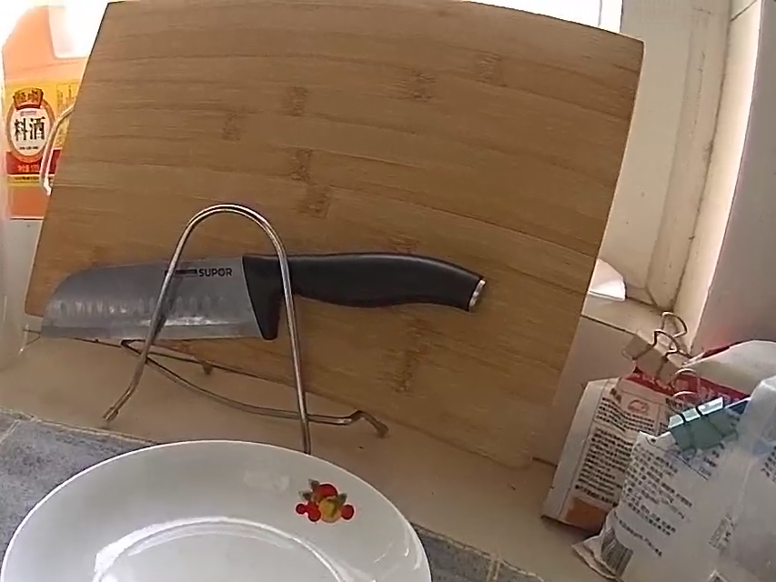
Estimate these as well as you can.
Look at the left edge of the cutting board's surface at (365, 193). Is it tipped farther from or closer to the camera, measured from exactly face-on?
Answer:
farther
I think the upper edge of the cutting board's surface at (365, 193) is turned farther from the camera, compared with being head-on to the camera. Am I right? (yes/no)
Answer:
yes
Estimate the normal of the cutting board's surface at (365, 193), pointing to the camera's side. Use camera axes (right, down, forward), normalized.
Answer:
x=-0.30, y=-0.16, z=-0.94
